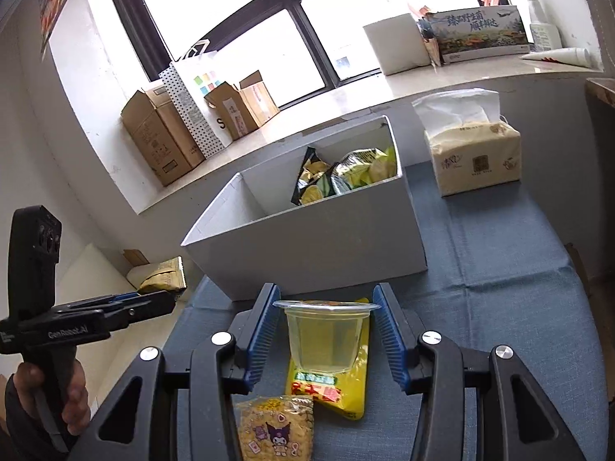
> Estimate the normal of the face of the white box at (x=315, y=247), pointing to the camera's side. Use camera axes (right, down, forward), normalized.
x=-0.20, y=0.64, z=-0.74
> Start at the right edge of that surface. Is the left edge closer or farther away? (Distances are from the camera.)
Farther away.
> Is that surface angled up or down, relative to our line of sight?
Down.
